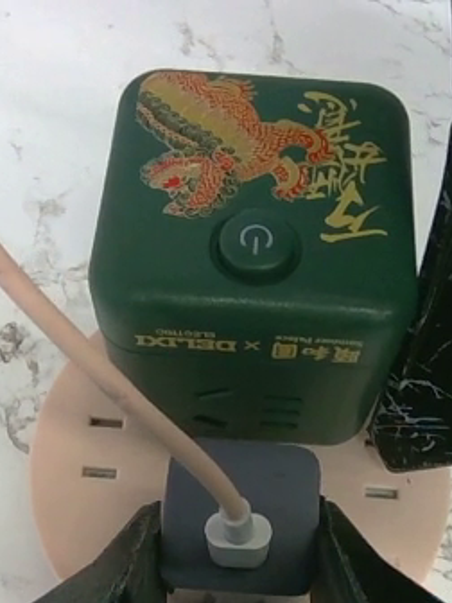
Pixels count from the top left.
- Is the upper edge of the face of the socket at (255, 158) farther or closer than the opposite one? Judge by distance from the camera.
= Farther.
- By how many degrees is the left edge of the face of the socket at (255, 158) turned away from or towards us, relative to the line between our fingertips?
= 2 deg towards us.
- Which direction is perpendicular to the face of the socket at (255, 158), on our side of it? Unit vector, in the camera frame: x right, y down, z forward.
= (0.00, -0.55, -0.84)
